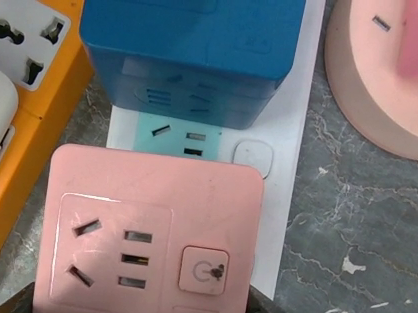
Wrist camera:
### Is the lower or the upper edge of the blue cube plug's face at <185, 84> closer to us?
the upper edge

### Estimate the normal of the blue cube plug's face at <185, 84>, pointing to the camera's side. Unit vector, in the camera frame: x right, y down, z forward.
(-0.19, 0.96, -0.20)

